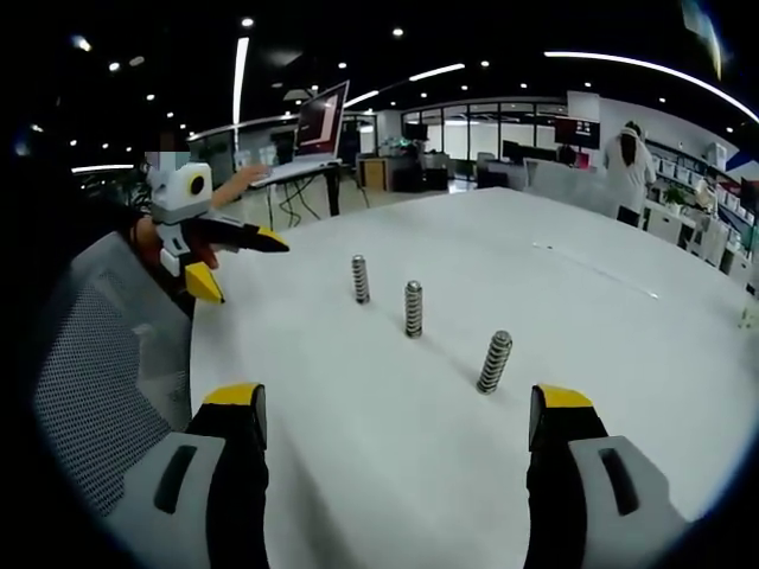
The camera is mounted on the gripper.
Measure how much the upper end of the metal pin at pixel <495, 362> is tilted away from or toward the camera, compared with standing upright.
2° away from the camera.
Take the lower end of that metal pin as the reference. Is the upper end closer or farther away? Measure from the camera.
Closer.
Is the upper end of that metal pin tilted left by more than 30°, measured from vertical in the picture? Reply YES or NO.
NO
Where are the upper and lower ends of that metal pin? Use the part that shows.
<505, 331> and <483, 393>
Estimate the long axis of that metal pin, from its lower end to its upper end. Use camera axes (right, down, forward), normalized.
x=-0.04, y=-0.87, z=-0.49
